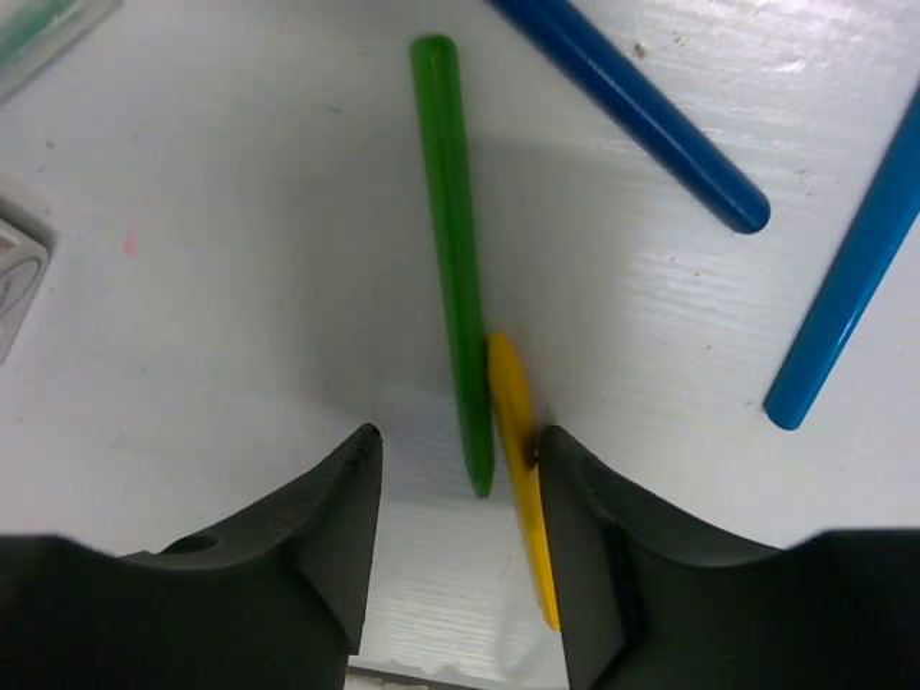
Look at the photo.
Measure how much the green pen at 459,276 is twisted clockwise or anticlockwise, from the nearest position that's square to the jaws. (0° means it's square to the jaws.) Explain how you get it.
Ends: upper 430,36; lower 485,496
Axis, lower to upper (right, down, forward): (-0.10, -0.81, -0.58)
Fingers: (0.00, -0.74, 0.67)
Result: 5 degrees anticlockwise
